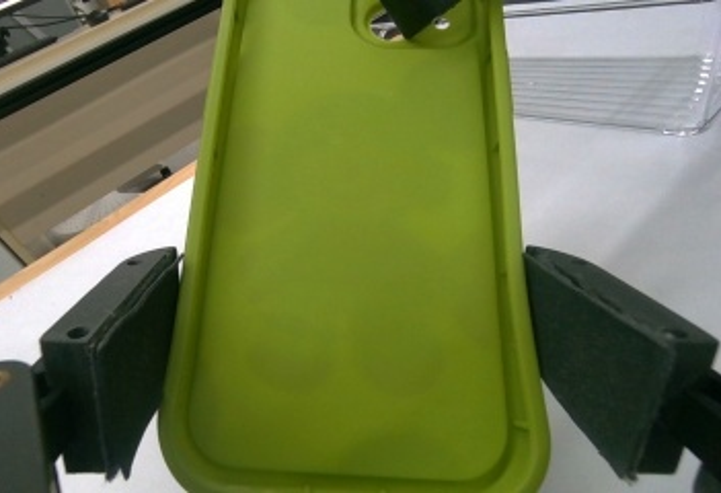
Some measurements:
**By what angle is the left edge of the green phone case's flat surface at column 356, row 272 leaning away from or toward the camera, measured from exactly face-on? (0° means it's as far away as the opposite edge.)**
4° toward.

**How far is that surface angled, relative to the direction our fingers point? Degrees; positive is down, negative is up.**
-34

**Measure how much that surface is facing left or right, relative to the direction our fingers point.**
3° left.

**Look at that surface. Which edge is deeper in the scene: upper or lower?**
Upper.

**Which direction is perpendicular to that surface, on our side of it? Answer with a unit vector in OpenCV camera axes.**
(0.08, -0.28, -0.96)

